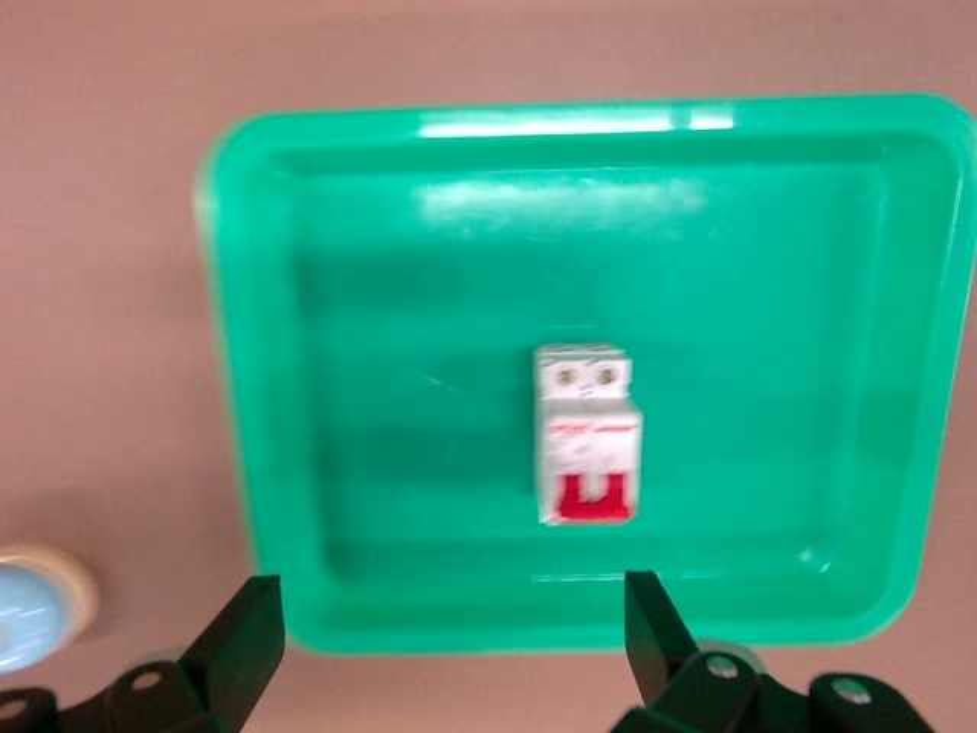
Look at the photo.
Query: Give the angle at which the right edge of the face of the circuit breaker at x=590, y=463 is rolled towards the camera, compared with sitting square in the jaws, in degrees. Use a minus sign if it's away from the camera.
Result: 6
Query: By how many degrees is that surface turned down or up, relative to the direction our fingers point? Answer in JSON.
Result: {"direction": "down", "degrees": 2}
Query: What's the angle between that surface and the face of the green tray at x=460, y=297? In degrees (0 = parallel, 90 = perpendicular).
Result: 8 degrees.
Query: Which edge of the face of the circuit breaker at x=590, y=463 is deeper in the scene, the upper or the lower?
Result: Lower.
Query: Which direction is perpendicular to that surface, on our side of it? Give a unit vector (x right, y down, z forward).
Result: (-0.10, 0.14, -0.99)
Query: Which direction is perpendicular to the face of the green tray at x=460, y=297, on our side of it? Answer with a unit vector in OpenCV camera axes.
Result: (-0.01, 0.25, -0.97)
